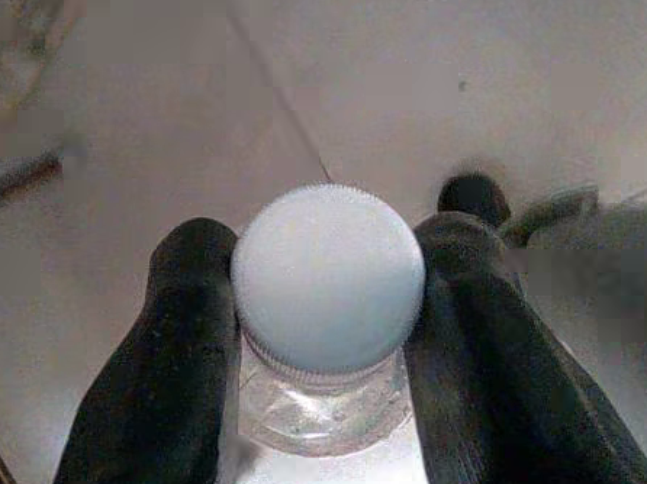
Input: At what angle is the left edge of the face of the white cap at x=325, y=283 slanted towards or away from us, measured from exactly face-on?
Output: Towards us by 2°.
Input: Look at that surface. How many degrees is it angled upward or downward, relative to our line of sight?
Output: Upward by 19°.
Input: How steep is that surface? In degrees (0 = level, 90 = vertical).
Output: 35°.
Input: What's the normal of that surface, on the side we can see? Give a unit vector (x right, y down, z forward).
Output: x=0.04, y=-0.39, z=-0.92
